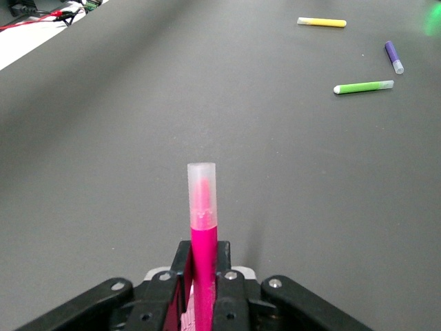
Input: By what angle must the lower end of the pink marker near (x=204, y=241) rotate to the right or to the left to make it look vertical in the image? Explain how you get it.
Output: Ends: lower (x=206, y=330); upper (x=203, y=163)
Result: turn it left by 1 degree
